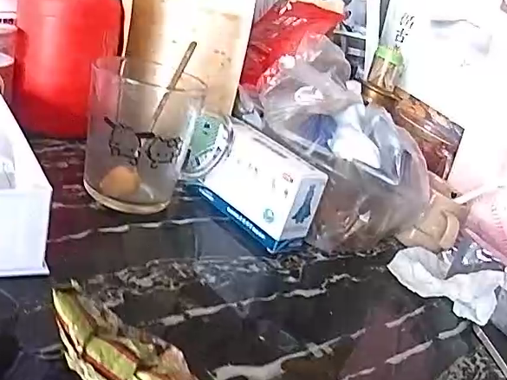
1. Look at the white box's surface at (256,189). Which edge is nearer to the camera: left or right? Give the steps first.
Normal (right, down, forward): x=-0.64, y=0.05, z=-0.76
Result: Right
